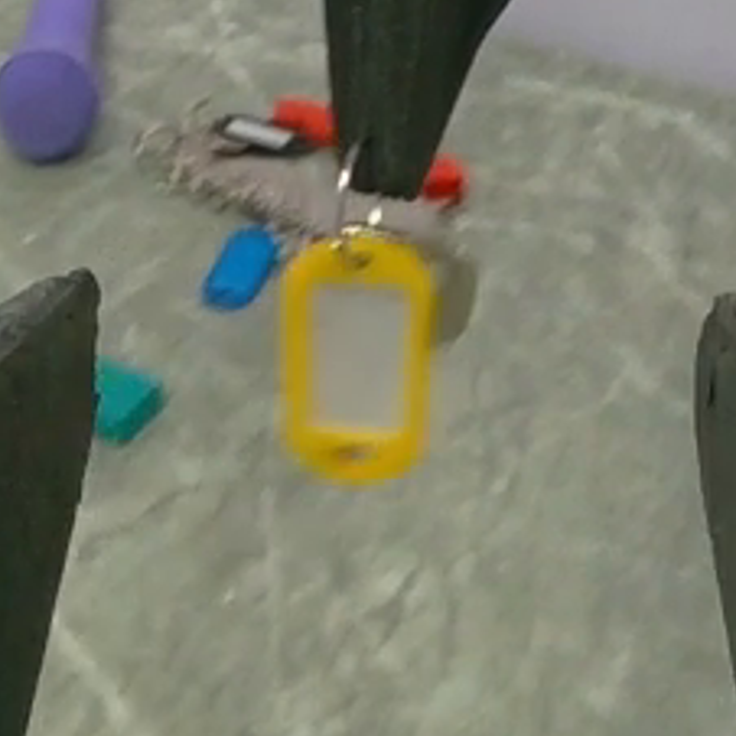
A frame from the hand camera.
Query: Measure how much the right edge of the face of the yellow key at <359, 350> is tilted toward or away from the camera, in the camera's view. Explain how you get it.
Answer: Normal (right, down, forward): (-0.30, 0.38, -0.87)
Result: Toward the camera by 19°.
